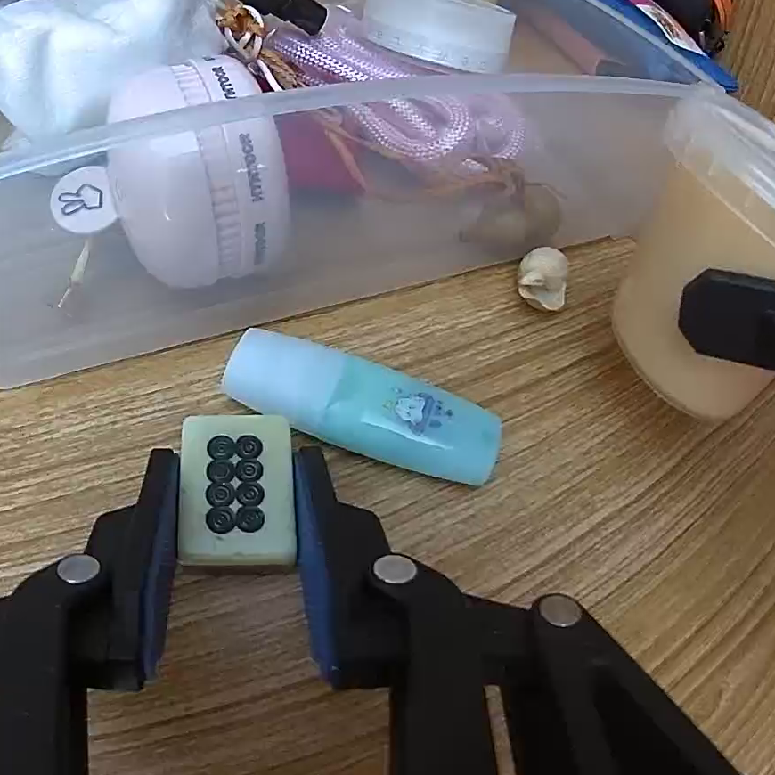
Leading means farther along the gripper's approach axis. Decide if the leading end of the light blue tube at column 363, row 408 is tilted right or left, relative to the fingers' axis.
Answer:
Left
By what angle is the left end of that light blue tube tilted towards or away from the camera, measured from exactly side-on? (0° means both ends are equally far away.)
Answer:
Towards by 1 deg
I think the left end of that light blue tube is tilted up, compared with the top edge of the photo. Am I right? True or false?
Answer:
True
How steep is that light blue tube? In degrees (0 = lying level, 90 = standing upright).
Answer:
2 deg
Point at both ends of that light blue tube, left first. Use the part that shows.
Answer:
column 230, row 356 and column 496, row 459
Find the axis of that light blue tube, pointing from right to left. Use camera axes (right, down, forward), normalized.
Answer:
x=-0.93, y=-0.36, z=-0.05
